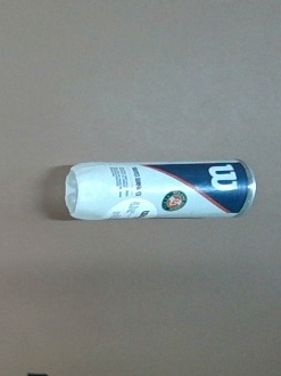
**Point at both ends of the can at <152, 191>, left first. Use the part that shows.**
<65, 194> and <255, 189>

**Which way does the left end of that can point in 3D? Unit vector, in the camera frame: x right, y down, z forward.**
(-0.92, 0.01, -0.38)

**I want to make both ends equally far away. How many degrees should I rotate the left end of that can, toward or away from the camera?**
turn it away from the camera by 24 degrees

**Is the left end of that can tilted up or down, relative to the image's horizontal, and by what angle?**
down by 2 degrees

